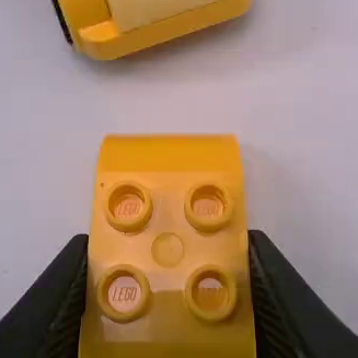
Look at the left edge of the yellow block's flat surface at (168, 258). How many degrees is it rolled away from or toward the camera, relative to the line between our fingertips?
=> Toward by 1 deg
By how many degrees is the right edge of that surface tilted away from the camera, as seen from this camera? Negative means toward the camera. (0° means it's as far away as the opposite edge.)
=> 0
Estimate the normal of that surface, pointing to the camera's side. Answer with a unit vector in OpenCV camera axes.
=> (0.03, -0.26, -0.96)
